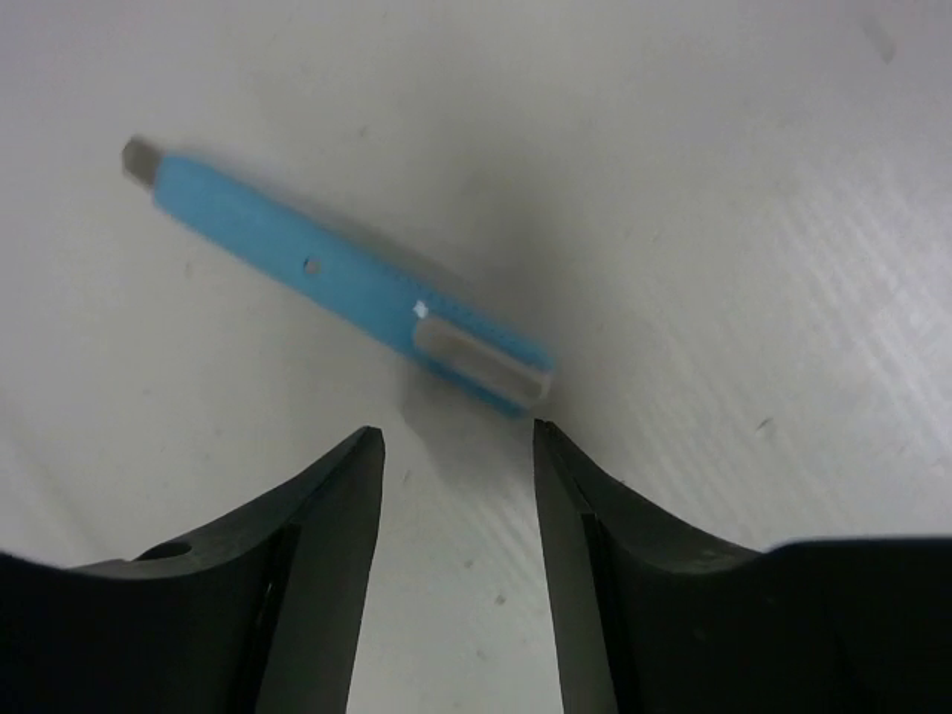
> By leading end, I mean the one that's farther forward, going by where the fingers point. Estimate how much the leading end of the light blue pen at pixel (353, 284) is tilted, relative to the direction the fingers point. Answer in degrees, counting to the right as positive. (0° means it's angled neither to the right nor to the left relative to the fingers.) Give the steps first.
Ends: left (122, 152); right (546, 395)
Axis, right to left (right, down, forward): (-0.85, -0.49, 0.19)
Fingers: (0.00, -0.76, 0.65)
Result: -60
